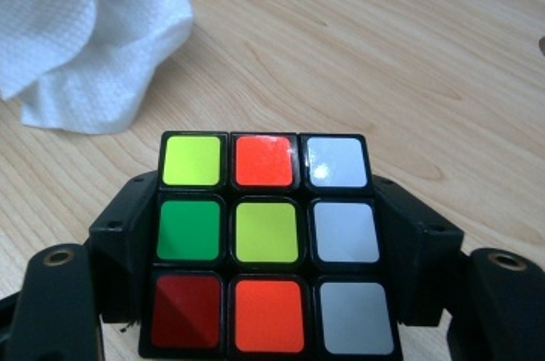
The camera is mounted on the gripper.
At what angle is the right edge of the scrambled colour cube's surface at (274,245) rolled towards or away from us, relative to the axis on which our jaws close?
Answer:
2 degrees towards us
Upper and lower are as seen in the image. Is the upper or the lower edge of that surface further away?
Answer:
The upper edge
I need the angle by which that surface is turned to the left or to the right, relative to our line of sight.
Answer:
7 degrees to the right
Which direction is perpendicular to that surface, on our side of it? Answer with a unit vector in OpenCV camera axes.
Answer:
x=0.10, y=-0.42, z=-0.90
